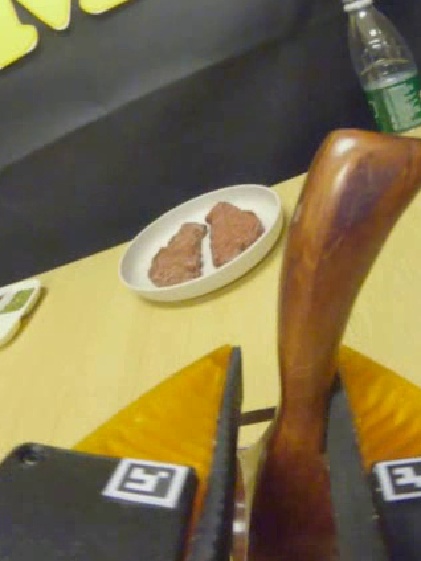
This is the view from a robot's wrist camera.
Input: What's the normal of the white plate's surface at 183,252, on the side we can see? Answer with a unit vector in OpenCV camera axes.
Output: [-0.47, -0.69, -0.55]
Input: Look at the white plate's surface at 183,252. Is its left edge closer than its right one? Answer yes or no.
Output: No.
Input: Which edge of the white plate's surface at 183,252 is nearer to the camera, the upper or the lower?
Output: The lower edge.
